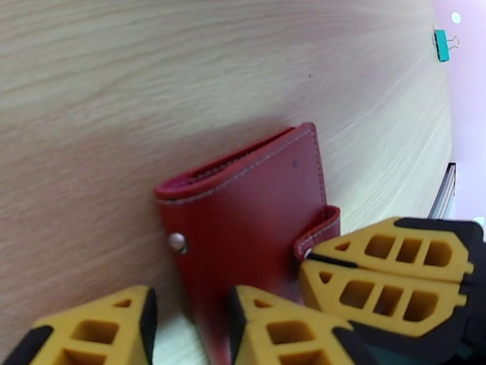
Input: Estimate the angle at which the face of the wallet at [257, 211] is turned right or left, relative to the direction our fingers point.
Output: Right by 39 deg.
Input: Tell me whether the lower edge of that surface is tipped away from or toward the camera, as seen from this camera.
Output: Away from the camera.
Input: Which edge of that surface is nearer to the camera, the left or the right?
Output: The left edge.
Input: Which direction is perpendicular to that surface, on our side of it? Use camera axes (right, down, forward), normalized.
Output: x=0.72, y=0.07, z=-0.69
